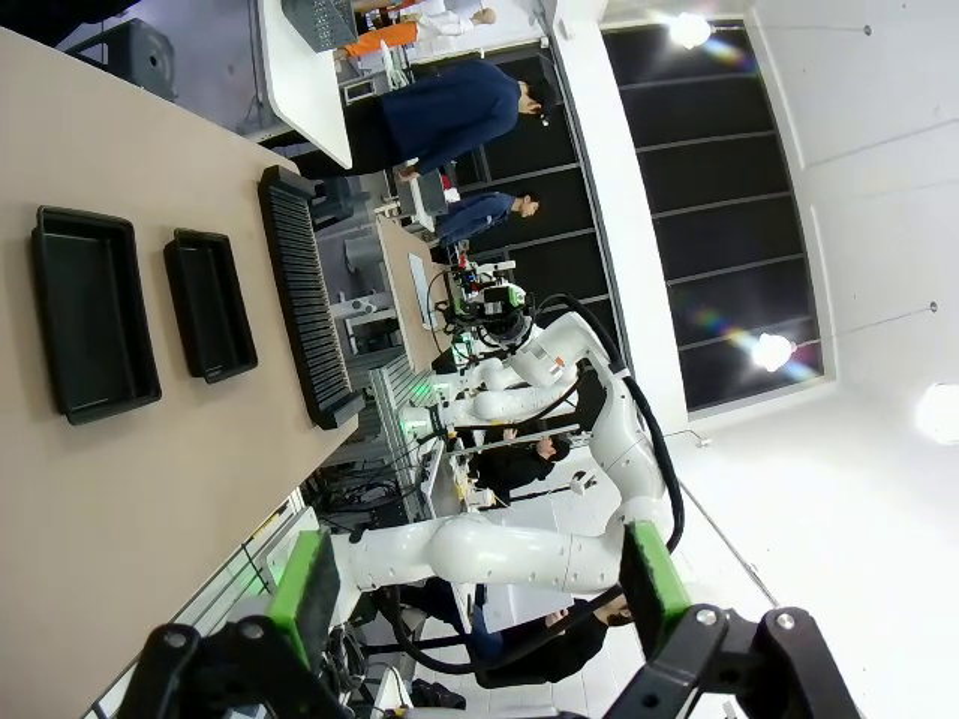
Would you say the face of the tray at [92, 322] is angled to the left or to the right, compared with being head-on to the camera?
right
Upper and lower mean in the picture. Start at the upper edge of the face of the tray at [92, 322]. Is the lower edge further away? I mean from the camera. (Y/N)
N
